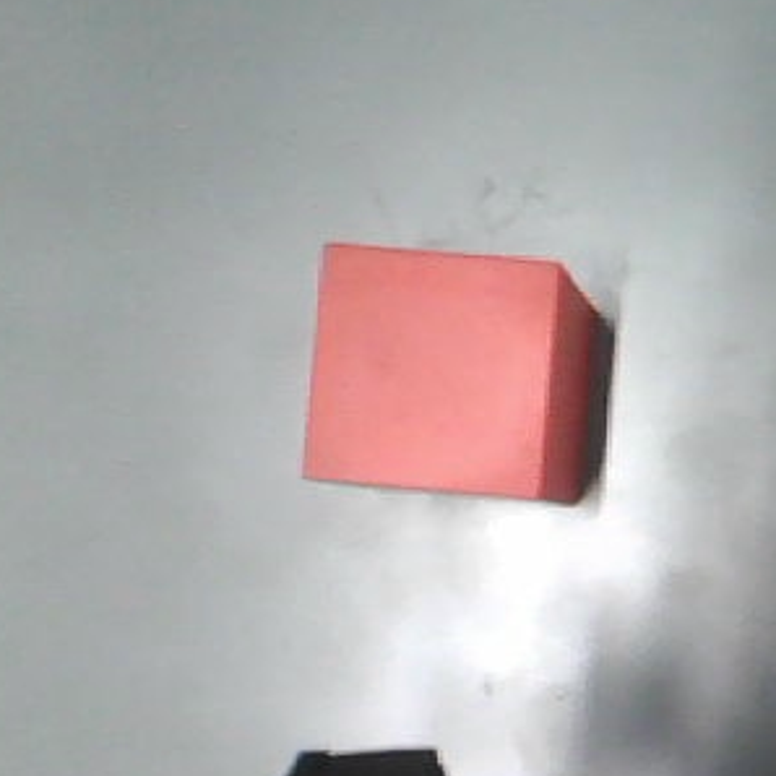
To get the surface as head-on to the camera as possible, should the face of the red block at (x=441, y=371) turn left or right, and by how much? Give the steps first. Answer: Normal (right, down, forward): x=-0.30, y=-0.13, z=-0.95
Result: Turn it 15° right.
